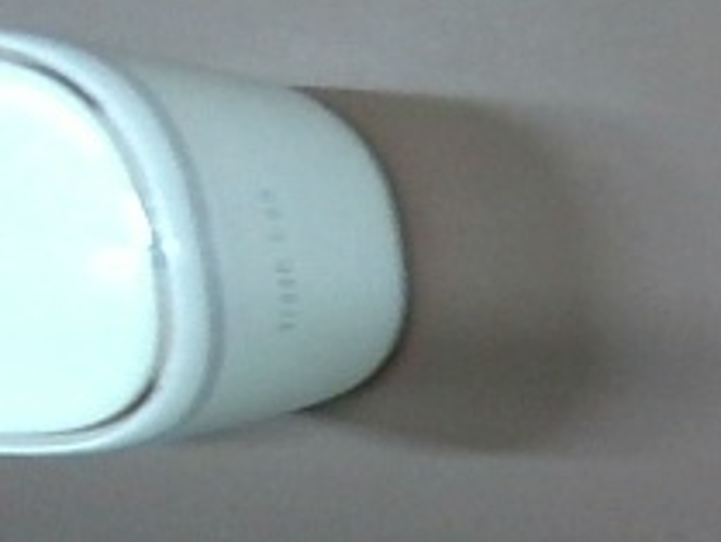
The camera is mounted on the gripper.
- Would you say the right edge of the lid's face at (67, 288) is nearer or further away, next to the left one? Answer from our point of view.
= Nearer
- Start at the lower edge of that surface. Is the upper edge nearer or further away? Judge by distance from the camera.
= Nearer
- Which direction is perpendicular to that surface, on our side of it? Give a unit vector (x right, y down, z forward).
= [-0.51, 0.11, -0.85]
